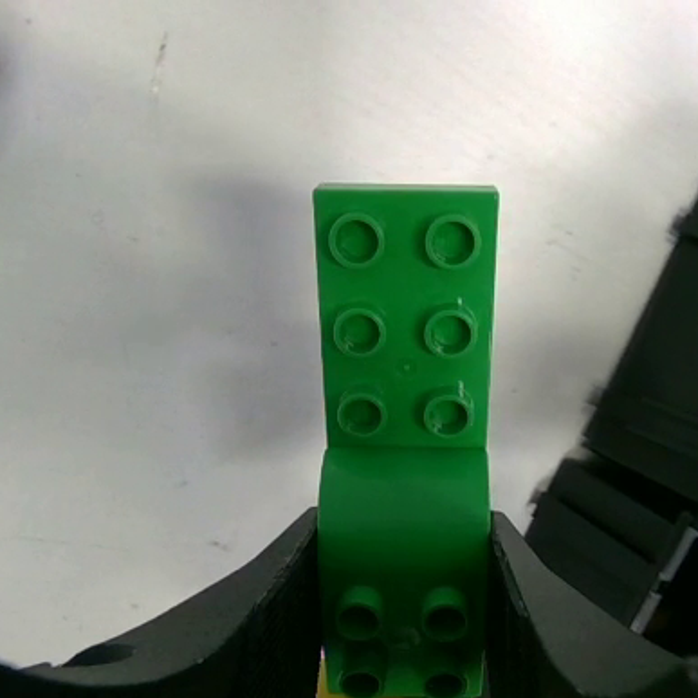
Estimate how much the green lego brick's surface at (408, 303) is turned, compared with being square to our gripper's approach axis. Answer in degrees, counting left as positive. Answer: -3
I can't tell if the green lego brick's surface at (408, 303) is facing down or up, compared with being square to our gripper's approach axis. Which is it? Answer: Up
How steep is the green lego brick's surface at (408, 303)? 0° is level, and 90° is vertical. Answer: 34°
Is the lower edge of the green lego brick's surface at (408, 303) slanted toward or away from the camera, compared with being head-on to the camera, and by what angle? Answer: Away from the camera by 15°
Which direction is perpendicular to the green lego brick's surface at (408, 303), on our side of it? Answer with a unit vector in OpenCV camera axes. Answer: x=-0.07, y=0.32, z=-0.94
